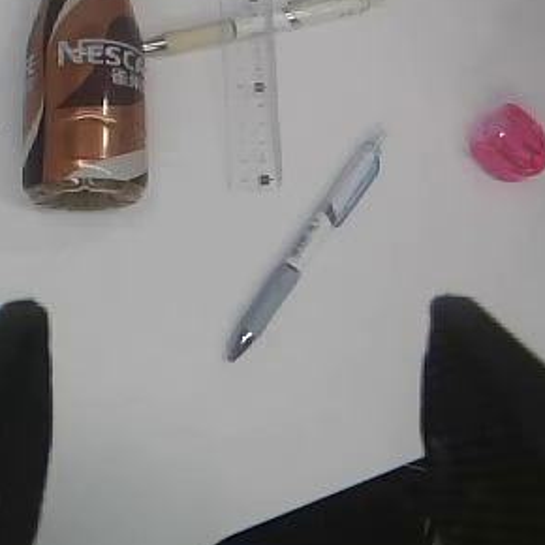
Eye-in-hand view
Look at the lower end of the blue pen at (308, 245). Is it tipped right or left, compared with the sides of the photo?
Left
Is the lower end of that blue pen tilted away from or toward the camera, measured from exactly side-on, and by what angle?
20° toward the camera
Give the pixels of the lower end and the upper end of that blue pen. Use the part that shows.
(228, 359) and (386, 133)
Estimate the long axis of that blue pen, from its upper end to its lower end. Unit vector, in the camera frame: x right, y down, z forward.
[-0.56, 0.78, -0.29]
